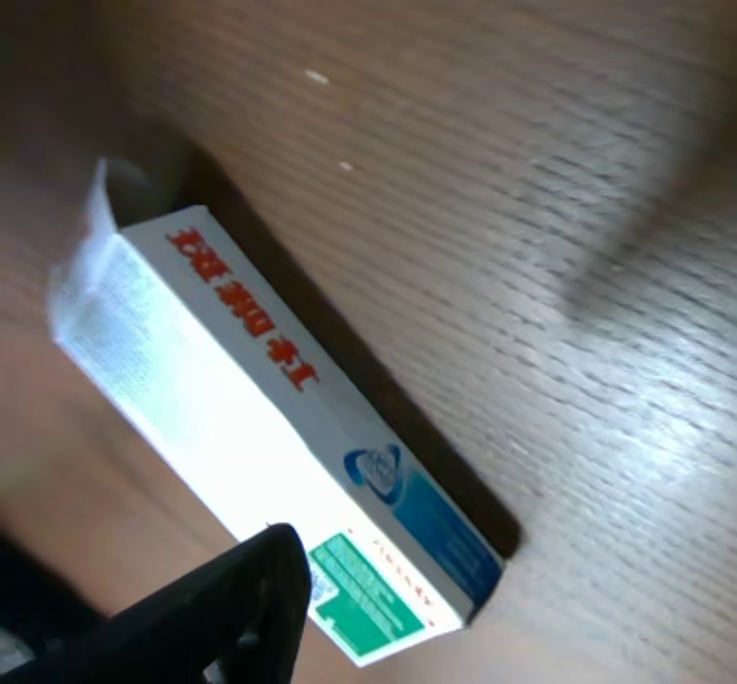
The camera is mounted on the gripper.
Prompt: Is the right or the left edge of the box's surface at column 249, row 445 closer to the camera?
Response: the right edge

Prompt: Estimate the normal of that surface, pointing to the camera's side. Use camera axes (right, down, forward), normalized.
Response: (-0.64, 0.40, -0.65)

